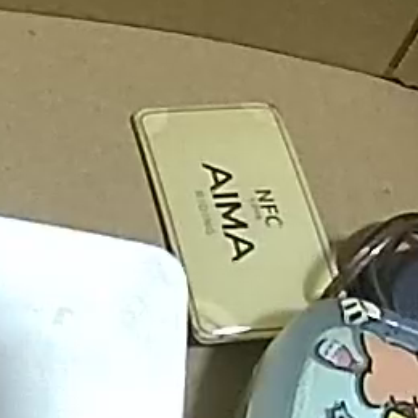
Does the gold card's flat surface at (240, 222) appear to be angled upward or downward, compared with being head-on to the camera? Upward.
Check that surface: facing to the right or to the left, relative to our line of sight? To the right.
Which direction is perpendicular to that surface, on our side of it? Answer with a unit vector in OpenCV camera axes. [0.29, -0.55, -0.78]
